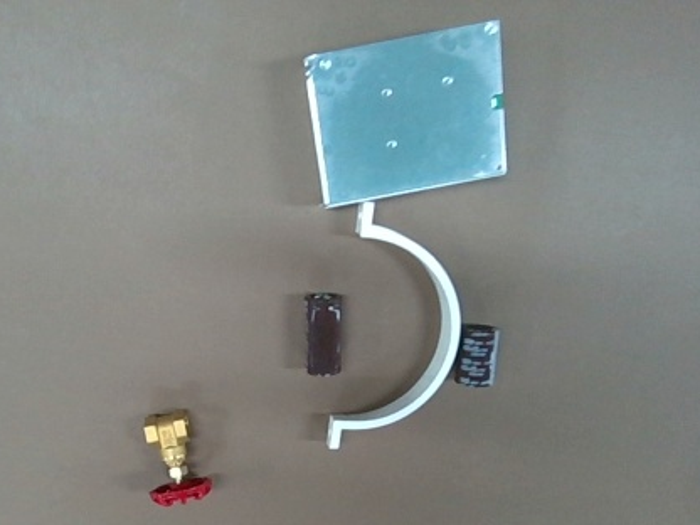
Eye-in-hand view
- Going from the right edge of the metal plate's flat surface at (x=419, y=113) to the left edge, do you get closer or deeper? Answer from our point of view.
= closer
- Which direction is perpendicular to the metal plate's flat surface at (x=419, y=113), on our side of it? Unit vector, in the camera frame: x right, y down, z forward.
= (0.18, 0.14, -0.97)
